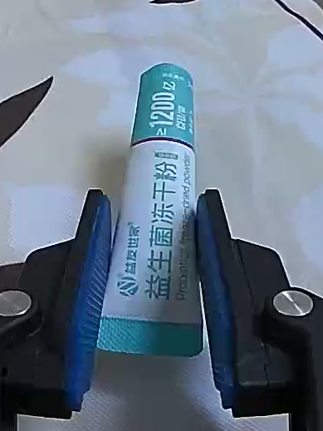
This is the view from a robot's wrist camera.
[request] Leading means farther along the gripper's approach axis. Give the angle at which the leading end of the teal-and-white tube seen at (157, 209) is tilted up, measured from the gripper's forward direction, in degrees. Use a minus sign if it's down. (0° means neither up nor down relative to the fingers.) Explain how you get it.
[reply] Ends: upper (167, 64); lower (146, 354)
Axis, lower to upper (right, down, forward): [0.06, -0.85, 0.53]
Fingers: [-0.01, -0.50, 0.87]
Result: 28
